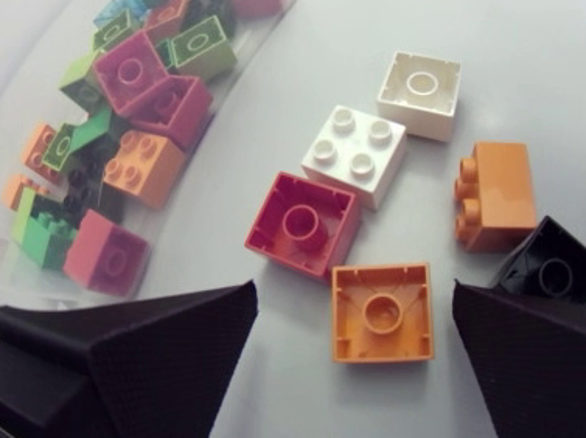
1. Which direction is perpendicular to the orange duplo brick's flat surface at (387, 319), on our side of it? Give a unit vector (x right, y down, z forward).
(-0.29, -0.39, -0.88)
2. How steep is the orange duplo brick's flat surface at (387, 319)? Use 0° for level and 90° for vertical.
3°
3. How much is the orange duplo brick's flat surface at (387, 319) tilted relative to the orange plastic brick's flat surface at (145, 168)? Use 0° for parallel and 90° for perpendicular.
84°
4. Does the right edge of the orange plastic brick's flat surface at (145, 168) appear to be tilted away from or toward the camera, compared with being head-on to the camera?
Away from the camera
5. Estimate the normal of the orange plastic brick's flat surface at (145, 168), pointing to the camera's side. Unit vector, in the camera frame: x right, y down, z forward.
(0.91, 0.28, -0.31)
